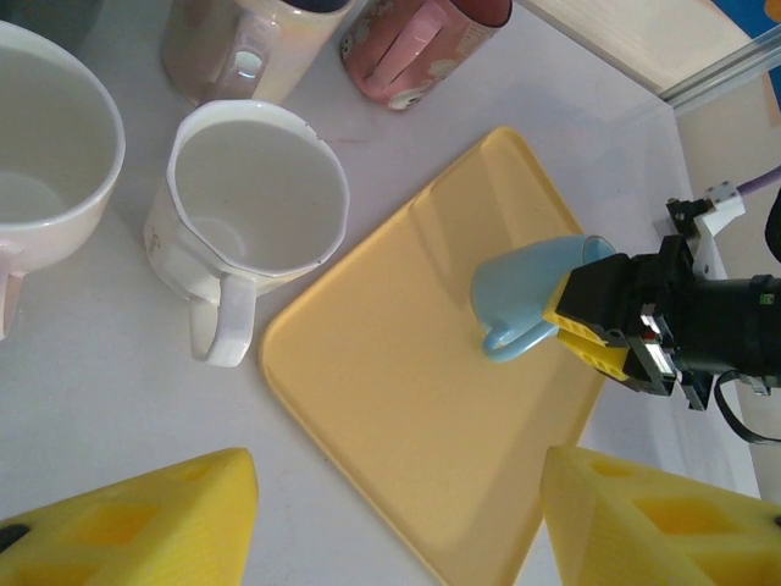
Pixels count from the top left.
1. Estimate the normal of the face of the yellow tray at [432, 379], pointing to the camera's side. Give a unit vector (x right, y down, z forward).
(0.56, -0.24, -0.79)
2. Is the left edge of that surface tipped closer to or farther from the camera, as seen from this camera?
Closer.
